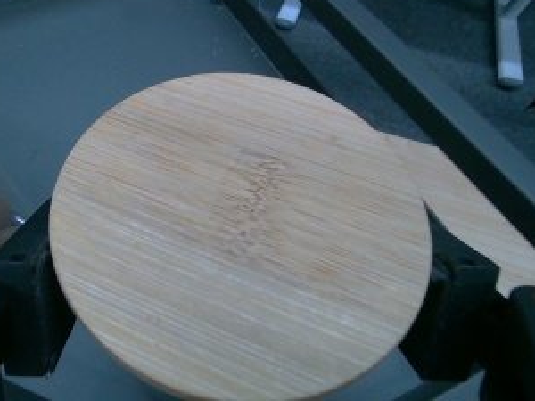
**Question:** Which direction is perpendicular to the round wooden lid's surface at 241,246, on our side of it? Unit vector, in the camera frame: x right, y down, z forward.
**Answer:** x=0.18, y=-0.43, z=-0.89

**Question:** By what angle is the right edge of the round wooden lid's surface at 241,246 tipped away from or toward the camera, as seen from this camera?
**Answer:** 7 degrees away from the camera.

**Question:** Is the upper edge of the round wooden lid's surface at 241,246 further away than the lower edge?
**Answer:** Yes.

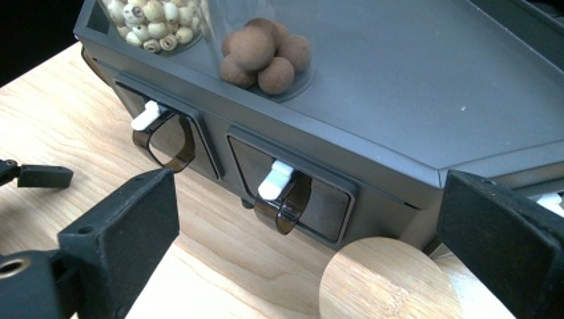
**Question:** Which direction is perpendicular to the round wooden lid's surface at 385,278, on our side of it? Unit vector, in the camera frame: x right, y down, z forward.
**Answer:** x=-0.06, y=-0.59, z=-0.81

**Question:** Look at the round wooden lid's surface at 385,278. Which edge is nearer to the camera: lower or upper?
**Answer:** The lower edge.

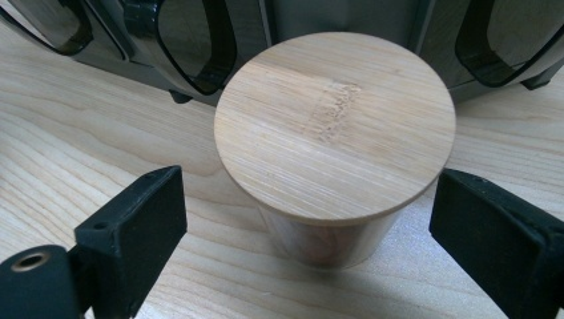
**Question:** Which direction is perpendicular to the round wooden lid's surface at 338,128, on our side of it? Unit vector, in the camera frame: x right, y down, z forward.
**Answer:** x=-0.12, y=-0.49, z=-0.86

